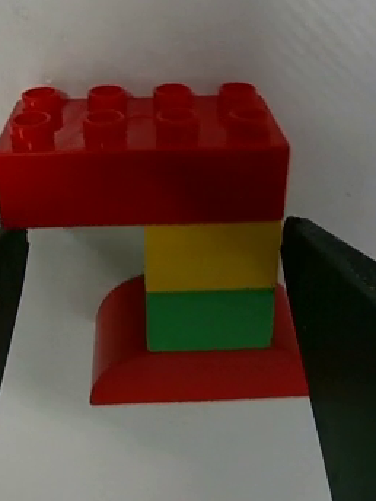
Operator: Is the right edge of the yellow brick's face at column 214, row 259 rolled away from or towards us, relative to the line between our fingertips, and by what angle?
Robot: 3 degrees towards us.
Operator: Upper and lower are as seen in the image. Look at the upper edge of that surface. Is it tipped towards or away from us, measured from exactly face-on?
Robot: Towards us.
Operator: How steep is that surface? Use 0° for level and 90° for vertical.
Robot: 6 degrees.
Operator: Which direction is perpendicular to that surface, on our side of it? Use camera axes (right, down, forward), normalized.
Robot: x=-0.01, y=0.57, z=-0.82
